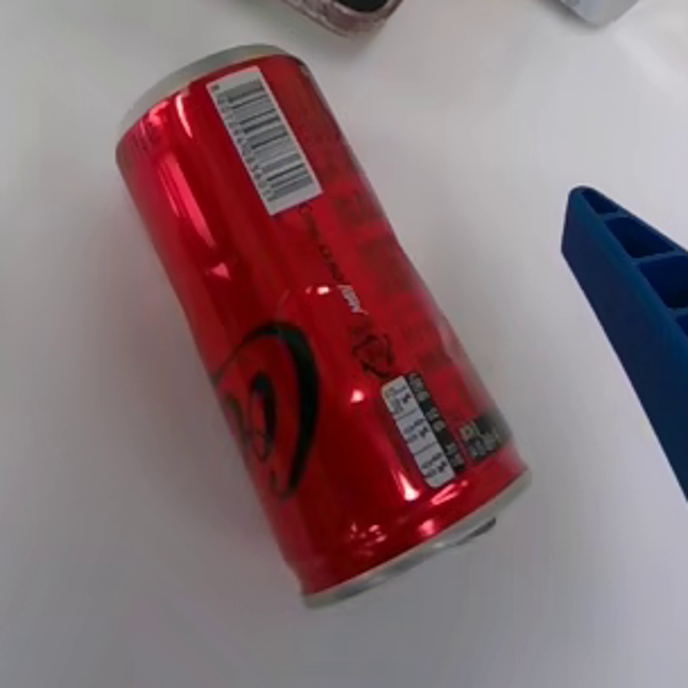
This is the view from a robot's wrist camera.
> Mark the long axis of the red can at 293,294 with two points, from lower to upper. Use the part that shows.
419,568 and 189,66
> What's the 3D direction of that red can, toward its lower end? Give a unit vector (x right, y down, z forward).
(0.44, 0.90, -0.07)
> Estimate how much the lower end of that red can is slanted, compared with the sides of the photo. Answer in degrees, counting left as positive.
-25
